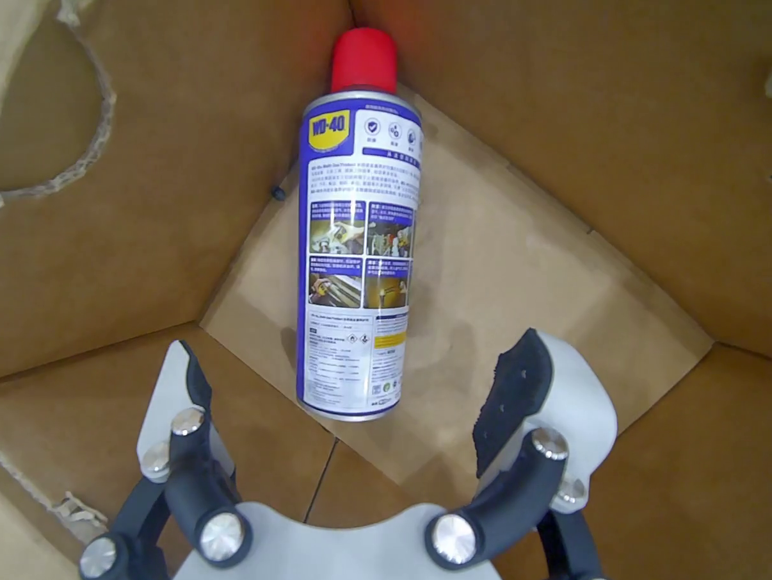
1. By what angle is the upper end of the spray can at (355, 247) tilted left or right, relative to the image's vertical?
right by 3 degrees
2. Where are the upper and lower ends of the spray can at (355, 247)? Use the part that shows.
(364, 28) and (345, 420)
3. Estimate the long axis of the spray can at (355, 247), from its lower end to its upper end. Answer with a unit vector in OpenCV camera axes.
x=0.07, y=-0.99, z=-0.08
